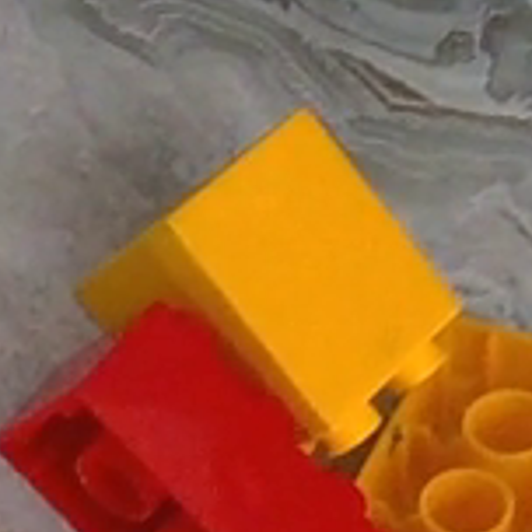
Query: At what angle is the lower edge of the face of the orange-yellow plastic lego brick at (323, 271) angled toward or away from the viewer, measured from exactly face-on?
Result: 21 deg toward
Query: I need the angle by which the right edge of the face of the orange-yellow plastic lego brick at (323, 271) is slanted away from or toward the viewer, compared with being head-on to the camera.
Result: 34 deg away
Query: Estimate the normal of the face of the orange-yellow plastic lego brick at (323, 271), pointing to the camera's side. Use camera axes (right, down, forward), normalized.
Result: (0.50, -0.31, -0.81)
